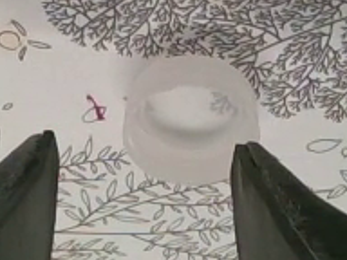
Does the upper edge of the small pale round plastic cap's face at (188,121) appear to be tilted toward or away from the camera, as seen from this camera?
Toward
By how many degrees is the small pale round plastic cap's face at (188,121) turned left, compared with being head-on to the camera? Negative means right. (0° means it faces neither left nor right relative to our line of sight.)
1
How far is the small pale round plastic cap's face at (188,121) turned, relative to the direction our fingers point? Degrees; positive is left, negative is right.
3
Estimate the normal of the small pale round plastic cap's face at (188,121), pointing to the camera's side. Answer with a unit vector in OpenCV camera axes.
(-0.03, 0.67, -0.74)
